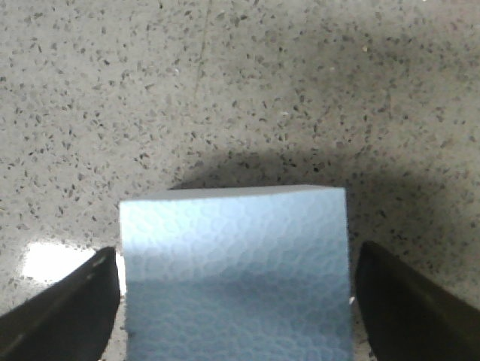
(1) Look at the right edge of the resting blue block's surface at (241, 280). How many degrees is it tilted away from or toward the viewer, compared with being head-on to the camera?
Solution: 1° away from the viewer
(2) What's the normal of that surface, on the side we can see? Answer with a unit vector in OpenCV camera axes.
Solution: (0.02, -0.01, -1.00)
